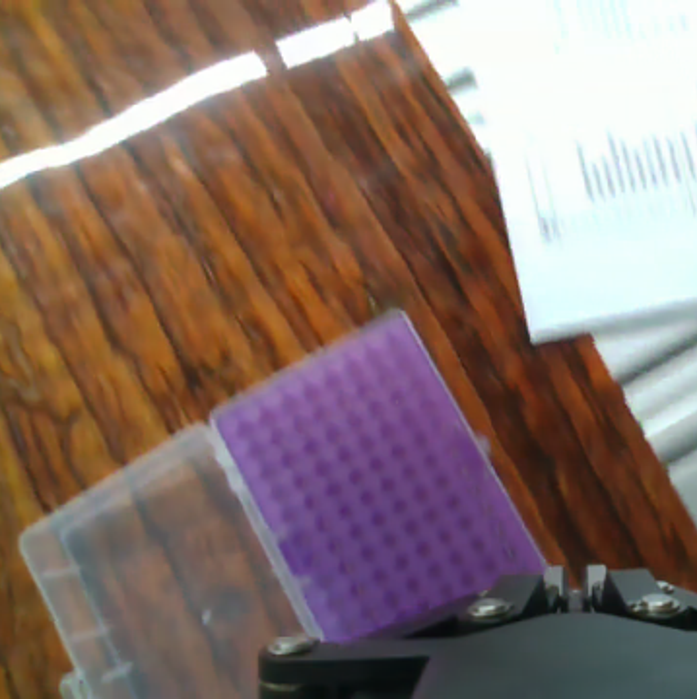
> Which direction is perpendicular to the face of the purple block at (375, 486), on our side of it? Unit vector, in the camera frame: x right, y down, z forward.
(-0.20, -0.20, -0.96)
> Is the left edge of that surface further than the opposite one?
Yes
